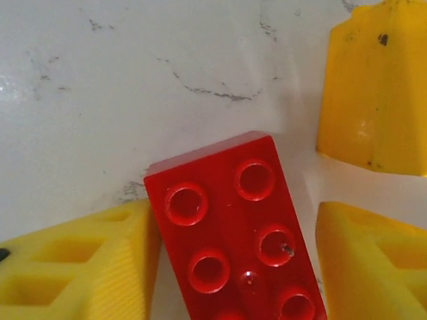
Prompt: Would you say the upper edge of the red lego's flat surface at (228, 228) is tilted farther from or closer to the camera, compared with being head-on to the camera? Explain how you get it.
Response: Normal (right, down, forward): (0.05, 0.16, -0.99)
Result: Closer.

